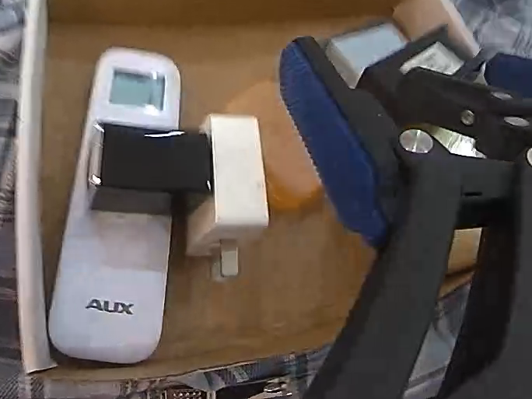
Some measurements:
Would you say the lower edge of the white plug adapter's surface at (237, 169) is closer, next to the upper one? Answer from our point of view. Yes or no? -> Yes
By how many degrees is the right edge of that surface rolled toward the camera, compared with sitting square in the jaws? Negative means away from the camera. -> -7
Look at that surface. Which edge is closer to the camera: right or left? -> Left
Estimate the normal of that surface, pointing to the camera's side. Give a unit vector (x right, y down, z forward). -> [0.36, -0.37, -0.86]
